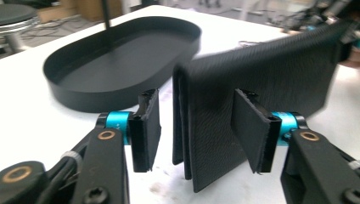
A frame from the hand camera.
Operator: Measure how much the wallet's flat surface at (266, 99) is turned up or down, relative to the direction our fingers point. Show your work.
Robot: Normal (right, down, forward): [0.46, 0.36, -0.81]
Fingers: [0.00, -0.30, 0.95]
Result: 6° down
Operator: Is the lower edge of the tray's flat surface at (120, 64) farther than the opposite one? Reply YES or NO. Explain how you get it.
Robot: Normal (right, down, forward): [0.07, -0.75, -0.66]
Result: NO
